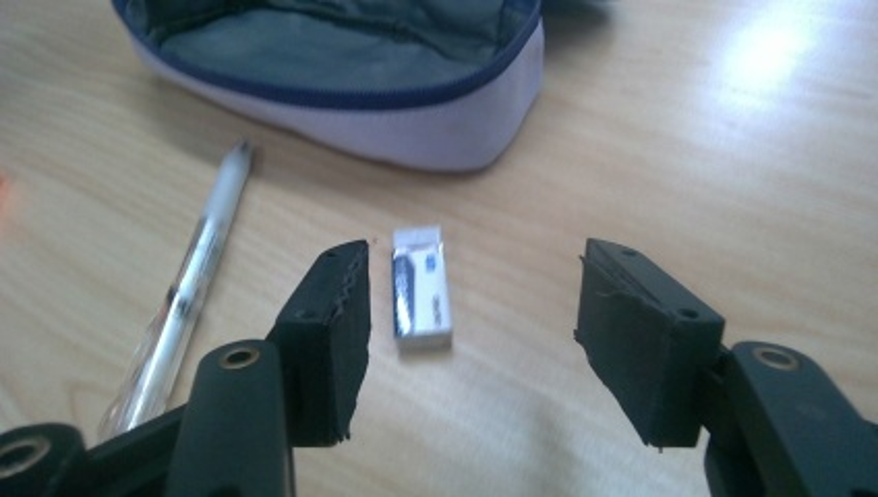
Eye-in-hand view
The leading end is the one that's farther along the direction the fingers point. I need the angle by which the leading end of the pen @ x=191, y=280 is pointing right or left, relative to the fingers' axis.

0 deg

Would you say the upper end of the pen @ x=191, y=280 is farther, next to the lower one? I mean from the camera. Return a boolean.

true

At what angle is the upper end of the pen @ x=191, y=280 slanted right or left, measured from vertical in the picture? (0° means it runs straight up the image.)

right by 22 deg

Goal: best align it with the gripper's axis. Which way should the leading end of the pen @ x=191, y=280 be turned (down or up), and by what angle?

turn it down by 33 deg

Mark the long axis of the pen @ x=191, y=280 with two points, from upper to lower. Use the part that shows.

x=247, y=144 and x=126, y=437

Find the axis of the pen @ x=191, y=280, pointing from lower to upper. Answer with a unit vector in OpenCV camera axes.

[0.00, -0.78, 0.62]

